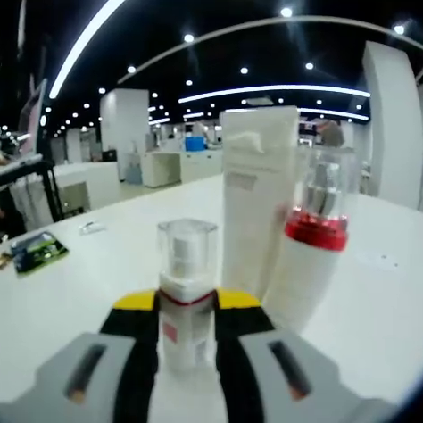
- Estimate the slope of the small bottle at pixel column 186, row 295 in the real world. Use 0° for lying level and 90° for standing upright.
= 76 deg.
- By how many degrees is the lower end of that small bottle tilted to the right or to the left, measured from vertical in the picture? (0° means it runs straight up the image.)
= 2 deg left.
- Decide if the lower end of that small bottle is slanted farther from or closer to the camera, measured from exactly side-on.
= Farther.
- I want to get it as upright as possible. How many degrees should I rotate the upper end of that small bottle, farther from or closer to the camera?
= Turn it 13 deg closer to the camera.
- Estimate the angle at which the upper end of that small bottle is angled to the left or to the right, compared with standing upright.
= 5 deg right.
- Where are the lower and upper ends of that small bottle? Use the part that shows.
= column 183, row 370 and column 189, row 219
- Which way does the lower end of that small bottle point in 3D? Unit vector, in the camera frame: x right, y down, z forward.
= (-0.05, 0.99, 0.13)
